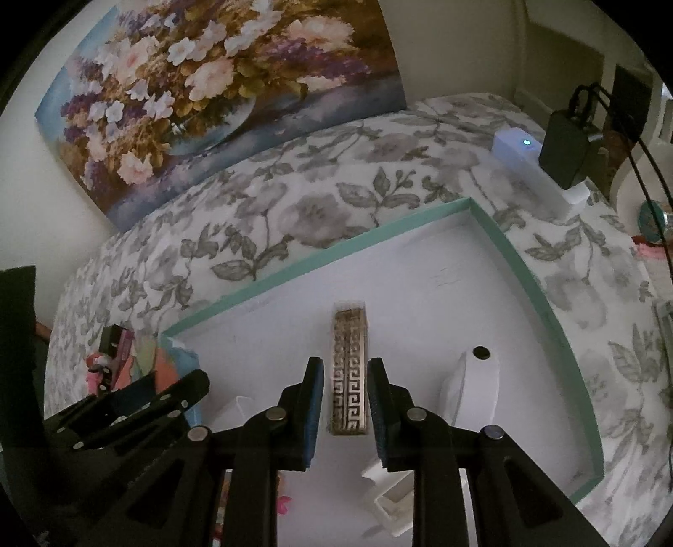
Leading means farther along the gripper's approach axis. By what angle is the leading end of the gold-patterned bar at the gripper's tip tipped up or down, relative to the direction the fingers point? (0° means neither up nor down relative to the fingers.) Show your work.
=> Ends: upper (348,308); lower (349,435)
Axis, lower to upper (right, down, forward): (0.01, -0.84, 0.55)
Fingers: (0.01, -0.17, 0.99)
Result: Up by 47°.
